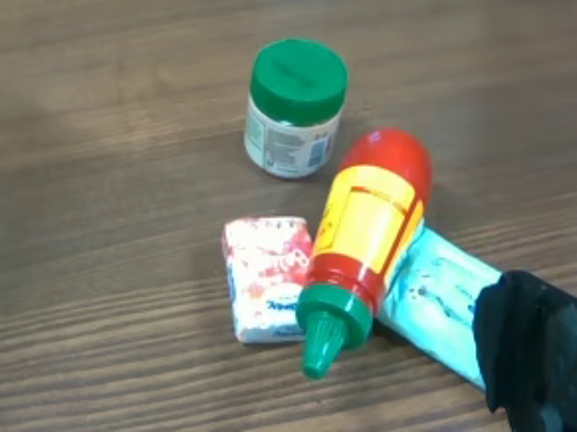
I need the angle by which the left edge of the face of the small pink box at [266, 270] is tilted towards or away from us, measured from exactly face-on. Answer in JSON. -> {"direction": "towards", "degrees": 7}
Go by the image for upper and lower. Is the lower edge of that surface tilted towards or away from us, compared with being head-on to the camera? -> towards
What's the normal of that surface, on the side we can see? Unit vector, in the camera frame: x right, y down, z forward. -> (0.13, -0.55, -0.83)
